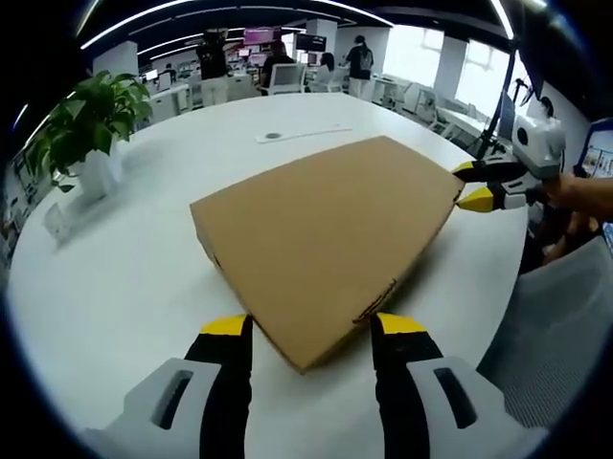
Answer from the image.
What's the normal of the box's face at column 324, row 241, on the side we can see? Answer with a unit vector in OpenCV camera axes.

(0.06, -0.64, -0.76)

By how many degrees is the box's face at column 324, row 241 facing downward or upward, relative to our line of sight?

up by 37 degrees

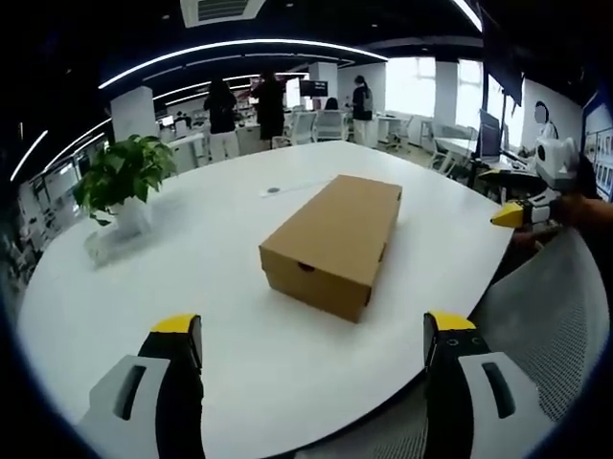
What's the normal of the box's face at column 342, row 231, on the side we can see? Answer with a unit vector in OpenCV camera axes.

(-0.05, -0.81, -0.59)

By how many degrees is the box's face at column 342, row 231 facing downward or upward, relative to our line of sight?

up by 53 degrees

